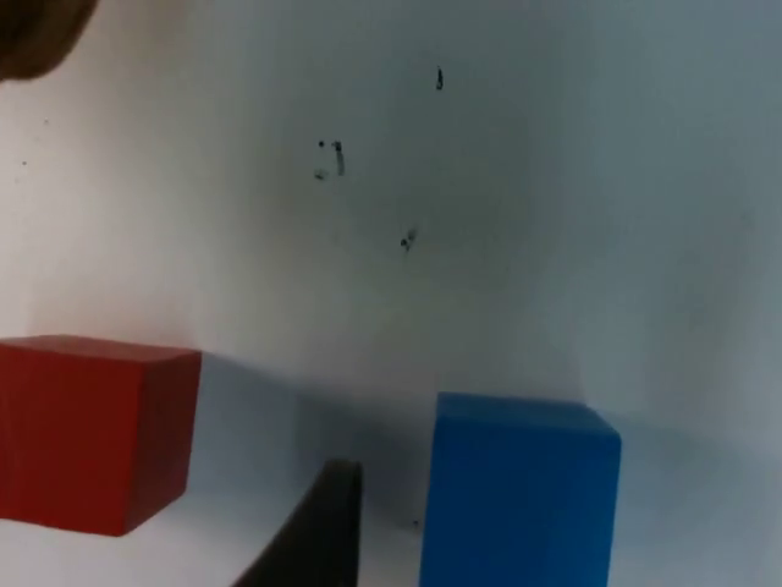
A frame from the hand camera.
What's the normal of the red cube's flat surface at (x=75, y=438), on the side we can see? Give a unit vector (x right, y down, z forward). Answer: [-0.07, -0.04, -1.00]
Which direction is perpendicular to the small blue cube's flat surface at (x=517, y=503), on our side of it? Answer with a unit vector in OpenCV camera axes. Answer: [-0.08, -0.04, -1.00]
